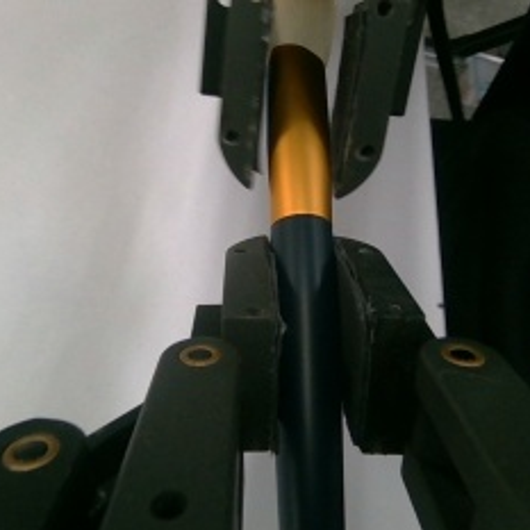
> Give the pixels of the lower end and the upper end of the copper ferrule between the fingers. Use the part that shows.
[301, 221] and [294, 44]
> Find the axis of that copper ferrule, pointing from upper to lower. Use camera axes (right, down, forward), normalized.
[0.02, 0.97, -0.24]
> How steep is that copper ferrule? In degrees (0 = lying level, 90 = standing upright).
11 degrees
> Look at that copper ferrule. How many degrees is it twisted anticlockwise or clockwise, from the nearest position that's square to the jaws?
anticlockwise by 1 degree
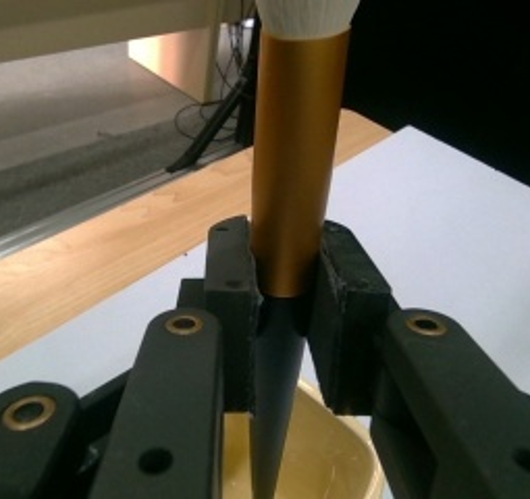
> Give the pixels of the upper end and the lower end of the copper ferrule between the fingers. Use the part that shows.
[305, 27] and [279, 296]
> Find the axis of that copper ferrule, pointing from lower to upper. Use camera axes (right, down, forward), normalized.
[0.07, -0.89, -0.44]
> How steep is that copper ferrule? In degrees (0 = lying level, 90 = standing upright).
70 degrees
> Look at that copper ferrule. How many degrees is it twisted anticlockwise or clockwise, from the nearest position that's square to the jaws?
clockwise by 2 degrees
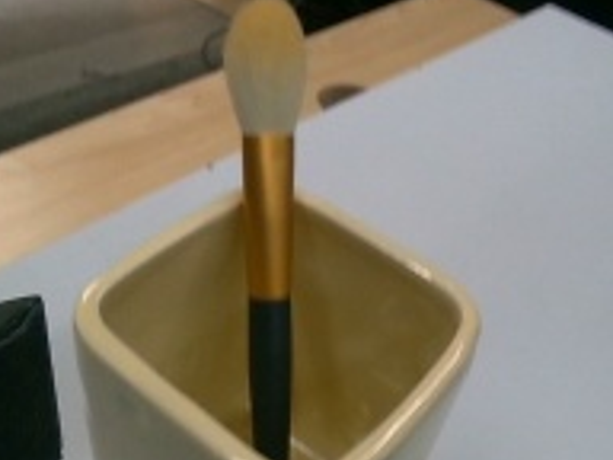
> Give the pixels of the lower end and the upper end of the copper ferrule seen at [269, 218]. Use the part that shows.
[268, 298] and [269, 135]
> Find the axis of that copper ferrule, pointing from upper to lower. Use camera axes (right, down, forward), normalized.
[-0.02, 0.99, 0.11]
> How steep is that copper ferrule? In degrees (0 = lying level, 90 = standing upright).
54 degrees
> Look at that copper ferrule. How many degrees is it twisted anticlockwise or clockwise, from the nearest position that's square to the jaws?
clockwise by 1 degree
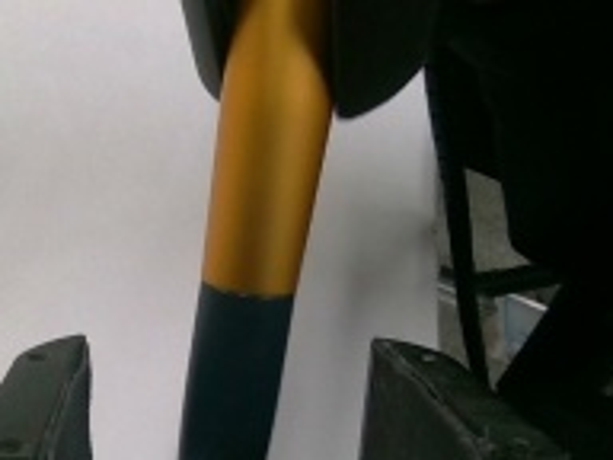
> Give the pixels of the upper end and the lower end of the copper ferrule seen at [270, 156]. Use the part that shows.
[285, 0] and [256, 294]
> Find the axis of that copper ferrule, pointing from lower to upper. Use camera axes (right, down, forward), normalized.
[0.10, -0.99, -0.09]
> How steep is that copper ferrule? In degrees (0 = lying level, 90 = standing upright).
52 degrees
